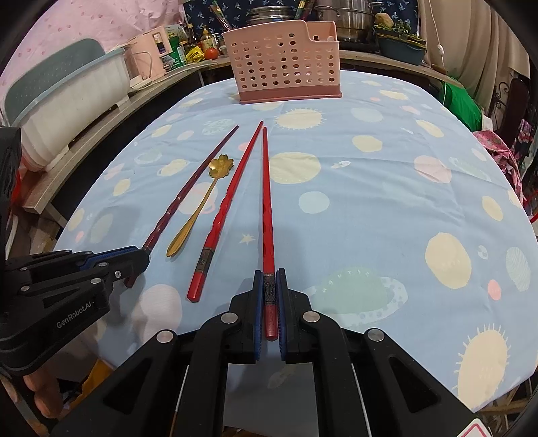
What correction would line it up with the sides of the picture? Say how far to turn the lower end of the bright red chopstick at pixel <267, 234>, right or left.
Turn it 2 degrees left.
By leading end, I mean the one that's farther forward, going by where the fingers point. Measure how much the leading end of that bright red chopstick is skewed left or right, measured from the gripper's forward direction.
2 degrees left.
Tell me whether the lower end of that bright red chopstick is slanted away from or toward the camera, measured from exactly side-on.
Toward the camera.
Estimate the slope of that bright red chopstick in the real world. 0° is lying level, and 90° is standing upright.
4 degrees.
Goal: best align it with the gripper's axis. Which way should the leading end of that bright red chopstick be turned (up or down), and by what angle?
Turn it 34 degrees down.
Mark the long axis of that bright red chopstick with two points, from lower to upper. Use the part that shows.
<271, 341> and <264, 127>
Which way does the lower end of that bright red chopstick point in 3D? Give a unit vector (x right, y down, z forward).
(0.03, 0.73, -0.68)
